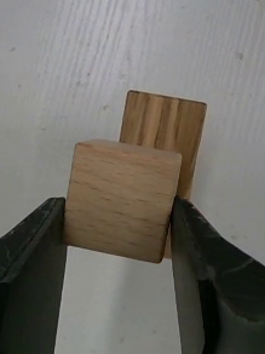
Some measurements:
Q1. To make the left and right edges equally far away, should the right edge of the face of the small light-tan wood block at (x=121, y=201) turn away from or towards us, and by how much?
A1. Turn it 11° away from us

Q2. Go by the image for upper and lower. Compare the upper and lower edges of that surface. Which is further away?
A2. Lower

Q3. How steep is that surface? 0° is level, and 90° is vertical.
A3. 6°

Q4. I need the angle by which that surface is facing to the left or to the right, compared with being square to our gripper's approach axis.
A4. 12° left

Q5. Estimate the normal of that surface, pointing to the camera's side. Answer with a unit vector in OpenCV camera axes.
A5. [-0.16, 0.17, -0.97]

